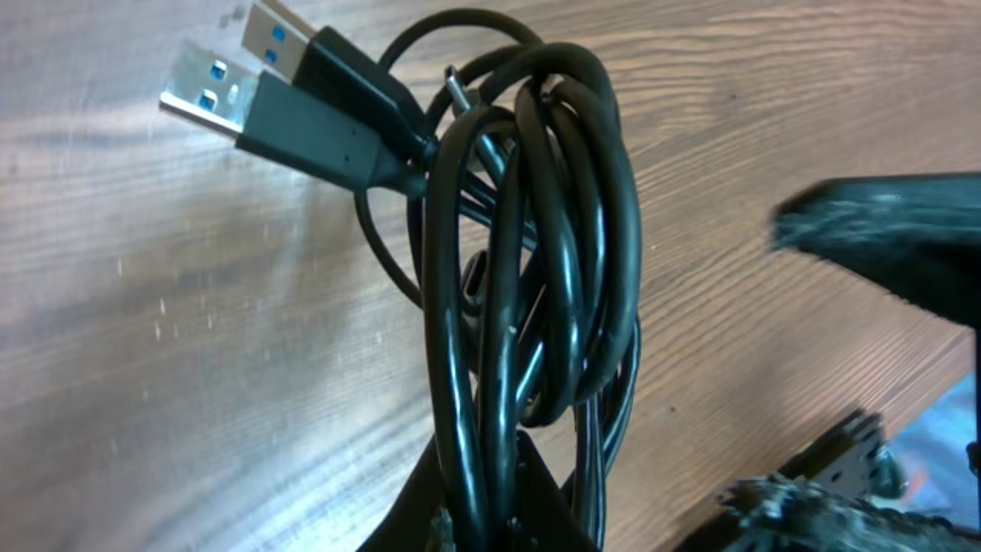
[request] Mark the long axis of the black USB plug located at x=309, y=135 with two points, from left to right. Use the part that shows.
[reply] x=168, y=73 and x=425, y=187
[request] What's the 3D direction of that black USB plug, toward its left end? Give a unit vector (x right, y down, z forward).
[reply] [-0.72, -0.24, -0.65]
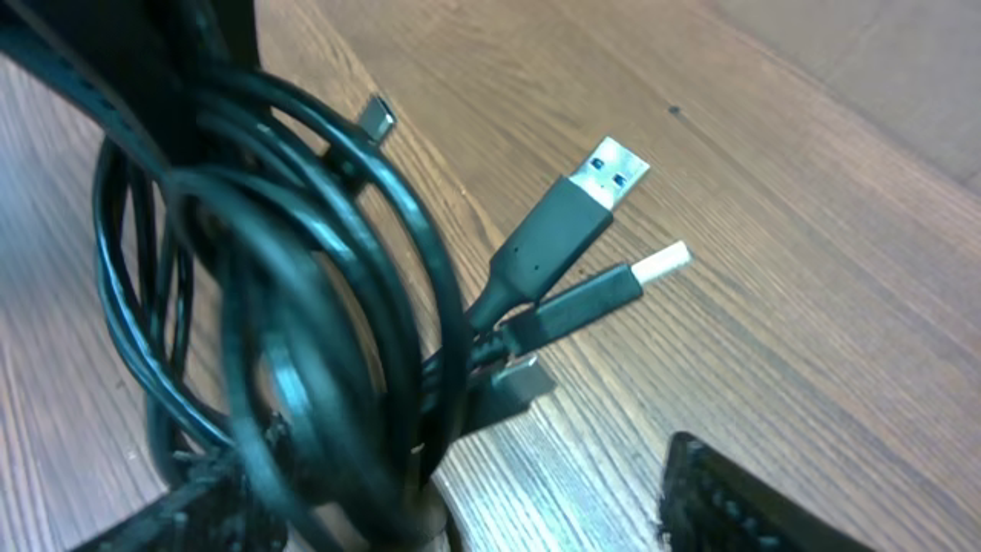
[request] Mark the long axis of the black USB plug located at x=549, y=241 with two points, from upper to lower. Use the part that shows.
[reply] x=630, y=149 and x=472, y=327
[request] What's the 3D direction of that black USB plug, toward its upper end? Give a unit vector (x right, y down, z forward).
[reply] [0.66, -0.75, -0.08]
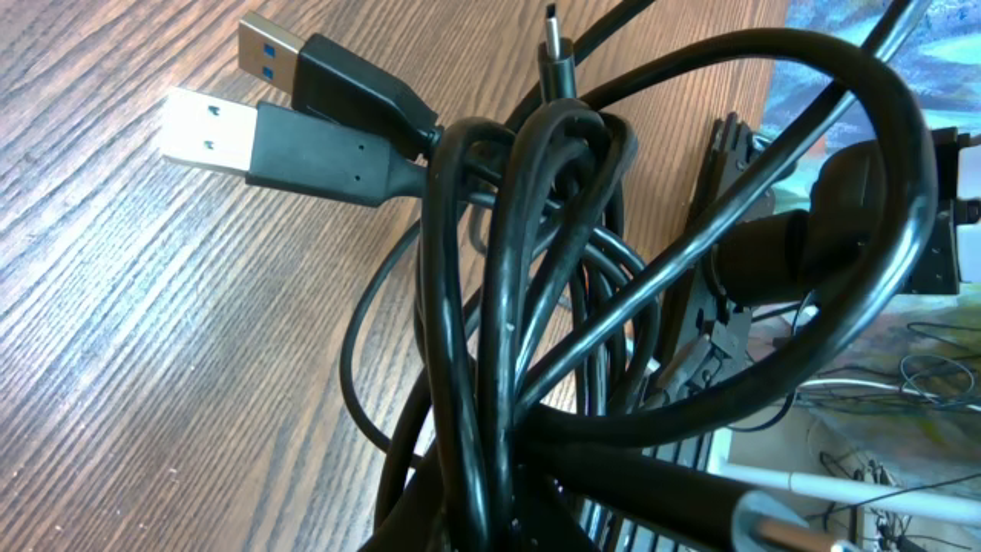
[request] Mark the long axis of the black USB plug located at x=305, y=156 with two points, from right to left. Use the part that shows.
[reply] x=424, y=182 and x=162, y=124
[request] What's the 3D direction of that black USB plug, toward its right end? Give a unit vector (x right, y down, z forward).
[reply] [0.85, 0.11, 0.51]
